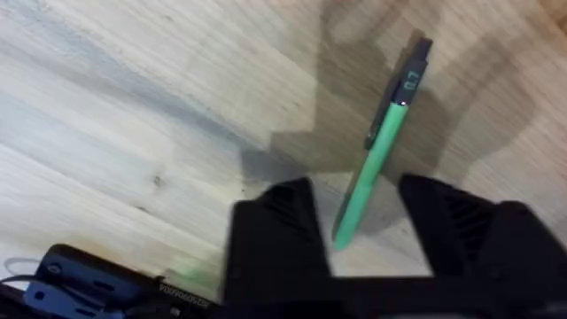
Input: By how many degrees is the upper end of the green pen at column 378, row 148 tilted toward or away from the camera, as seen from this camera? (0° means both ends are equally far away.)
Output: 28° toward
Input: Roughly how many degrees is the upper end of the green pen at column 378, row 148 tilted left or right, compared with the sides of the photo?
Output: 22° right
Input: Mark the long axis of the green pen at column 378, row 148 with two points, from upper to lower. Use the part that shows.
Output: column 423, row 37 and column 337, row 249
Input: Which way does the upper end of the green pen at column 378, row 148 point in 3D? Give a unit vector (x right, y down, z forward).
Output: (0.19, -0.83, -0.52)
